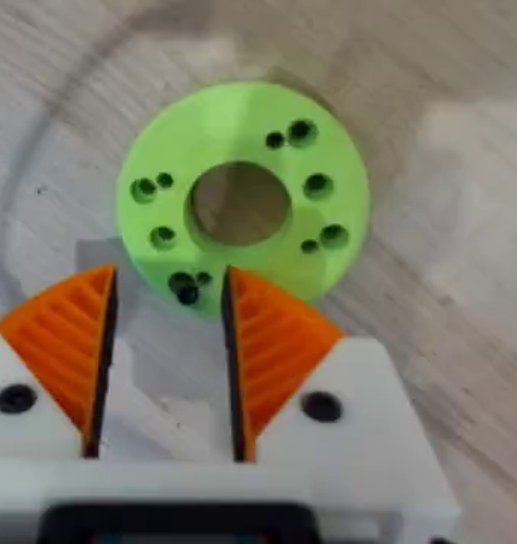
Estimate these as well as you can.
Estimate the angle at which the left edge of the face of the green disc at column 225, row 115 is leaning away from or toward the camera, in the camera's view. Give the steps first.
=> Normal (right, down, forward): x=-0.01, y=0.36, z=-0.93
Result: Away by 3 degrees
